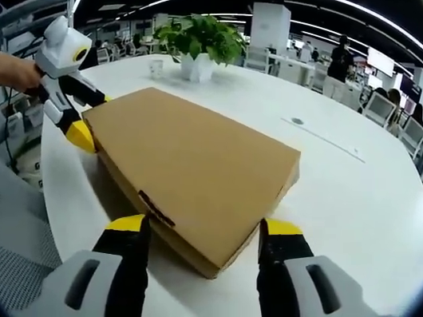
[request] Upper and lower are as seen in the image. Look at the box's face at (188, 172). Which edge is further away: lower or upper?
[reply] the upper edge
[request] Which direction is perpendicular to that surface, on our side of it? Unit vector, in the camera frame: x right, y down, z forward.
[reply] (0.05, -0.75, -0.66)
